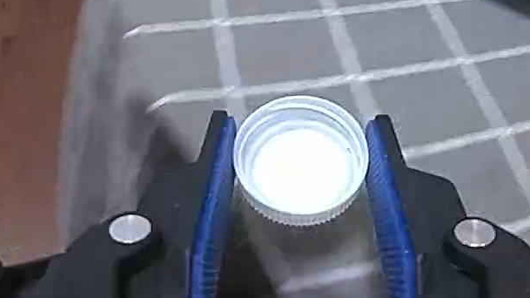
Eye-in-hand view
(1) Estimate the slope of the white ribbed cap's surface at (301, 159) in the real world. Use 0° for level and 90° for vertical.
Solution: 14°
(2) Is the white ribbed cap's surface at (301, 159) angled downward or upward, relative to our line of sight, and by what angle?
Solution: 18° up
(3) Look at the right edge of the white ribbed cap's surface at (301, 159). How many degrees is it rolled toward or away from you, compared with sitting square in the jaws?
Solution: 0°
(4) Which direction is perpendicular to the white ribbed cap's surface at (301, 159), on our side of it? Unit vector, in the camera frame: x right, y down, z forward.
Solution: (-0.04, -0.33, -0.94)
